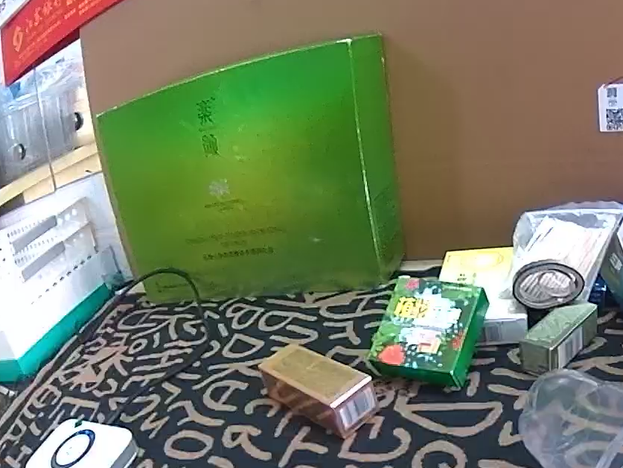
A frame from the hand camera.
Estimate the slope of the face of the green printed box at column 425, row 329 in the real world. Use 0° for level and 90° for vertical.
30 deg
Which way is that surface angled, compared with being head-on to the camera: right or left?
left
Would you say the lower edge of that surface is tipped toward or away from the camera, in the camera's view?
toward the camera
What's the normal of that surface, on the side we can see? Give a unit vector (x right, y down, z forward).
(-0.48, -0.61, -0.63)
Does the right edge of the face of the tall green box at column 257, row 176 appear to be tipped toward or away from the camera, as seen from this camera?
toward the camera
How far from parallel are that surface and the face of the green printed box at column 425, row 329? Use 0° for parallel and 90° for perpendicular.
62 deg
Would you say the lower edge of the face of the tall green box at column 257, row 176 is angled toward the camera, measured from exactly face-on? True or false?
false
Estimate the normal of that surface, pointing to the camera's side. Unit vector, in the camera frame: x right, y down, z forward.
(-0.39, 0.39, -0.84)
